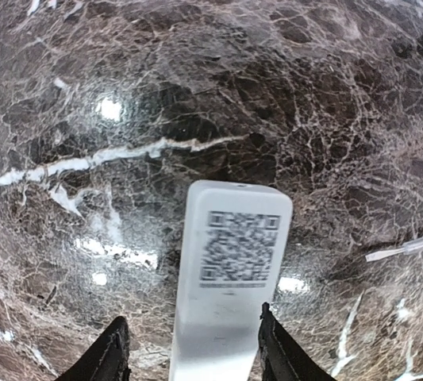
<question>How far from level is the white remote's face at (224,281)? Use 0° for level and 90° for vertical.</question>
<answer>4 degrees</answer>
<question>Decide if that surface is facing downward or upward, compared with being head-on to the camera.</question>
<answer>downward</answer>
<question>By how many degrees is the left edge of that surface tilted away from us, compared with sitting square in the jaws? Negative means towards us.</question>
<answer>2</answer>
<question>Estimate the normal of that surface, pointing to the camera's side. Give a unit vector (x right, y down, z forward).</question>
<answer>[0.02, 0.15, -0.99]</answer>
